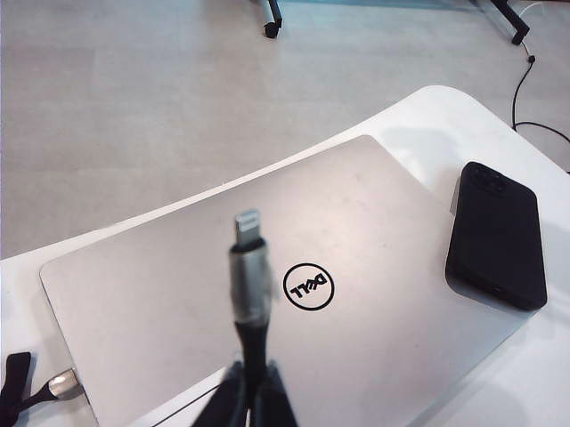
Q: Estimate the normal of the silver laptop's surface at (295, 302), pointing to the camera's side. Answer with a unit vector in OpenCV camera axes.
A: [0.13, -0.59, -0.80]
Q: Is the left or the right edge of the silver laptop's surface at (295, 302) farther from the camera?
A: The right edge.
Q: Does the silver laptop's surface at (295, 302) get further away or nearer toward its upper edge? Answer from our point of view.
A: Further away.
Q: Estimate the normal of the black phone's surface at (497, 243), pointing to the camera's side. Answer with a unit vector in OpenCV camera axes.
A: [0.27, -0.66, -0.71]
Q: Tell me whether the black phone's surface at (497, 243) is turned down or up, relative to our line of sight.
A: Up.
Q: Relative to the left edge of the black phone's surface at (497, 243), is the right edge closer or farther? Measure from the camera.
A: Farther.
